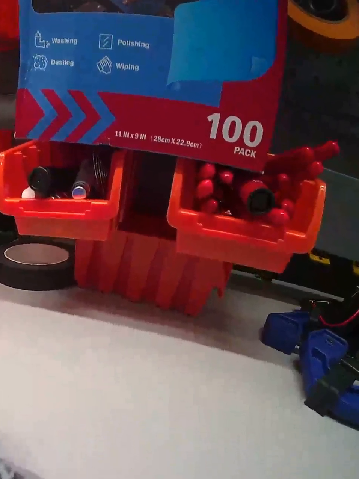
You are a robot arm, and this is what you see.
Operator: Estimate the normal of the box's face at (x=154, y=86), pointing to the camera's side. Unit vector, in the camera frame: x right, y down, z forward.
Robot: [-0.04, 0.32, -0.95]
